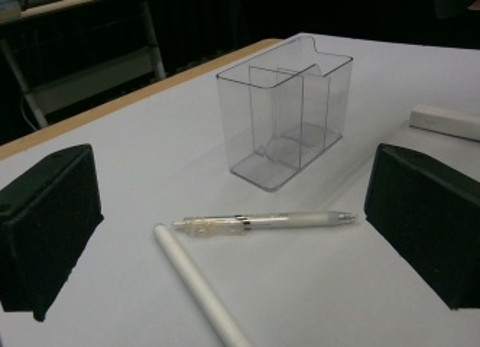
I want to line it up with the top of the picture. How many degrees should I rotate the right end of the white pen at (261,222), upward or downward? Turn it 4° down.
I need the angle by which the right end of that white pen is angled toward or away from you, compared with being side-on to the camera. 1° toward.
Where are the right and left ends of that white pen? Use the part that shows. (356,216) and (172,228)
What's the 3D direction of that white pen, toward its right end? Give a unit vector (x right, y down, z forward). (0.99, -0.09, -0.07)
